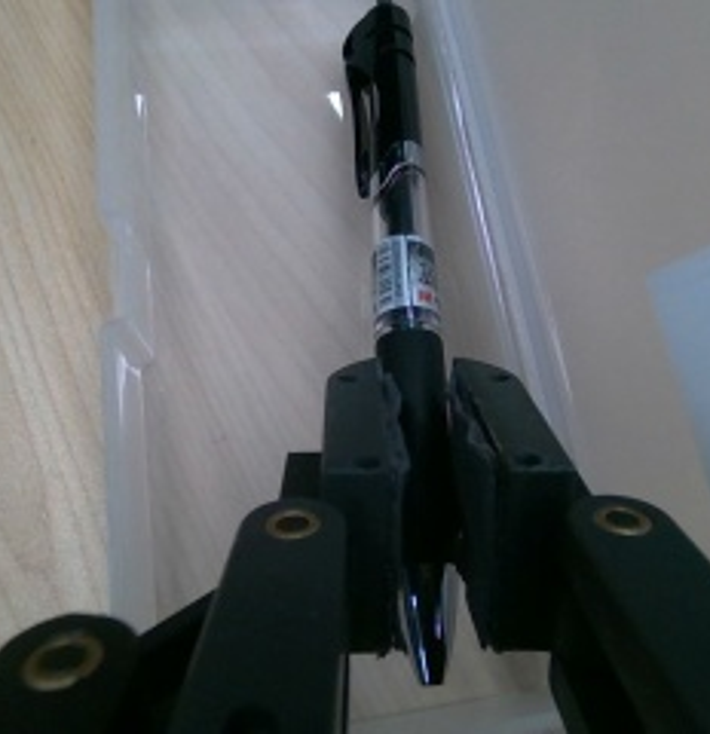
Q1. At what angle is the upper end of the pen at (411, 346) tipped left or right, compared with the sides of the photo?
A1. Left by 6°.

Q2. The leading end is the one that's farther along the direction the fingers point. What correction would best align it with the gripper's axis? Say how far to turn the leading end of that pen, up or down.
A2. Turn it down by 50°.

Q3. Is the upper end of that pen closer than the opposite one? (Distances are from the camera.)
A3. No.

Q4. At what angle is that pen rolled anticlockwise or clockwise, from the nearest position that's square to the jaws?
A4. Anticlockwise by 5°.

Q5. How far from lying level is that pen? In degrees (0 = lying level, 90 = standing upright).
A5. 4°.

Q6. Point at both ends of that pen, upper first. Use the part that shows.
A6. (378, 2) and (444, 683)

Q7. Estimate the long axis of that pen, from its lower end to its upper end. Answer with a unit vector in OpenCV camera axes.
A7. (-0.06, -0.93, 0.38)

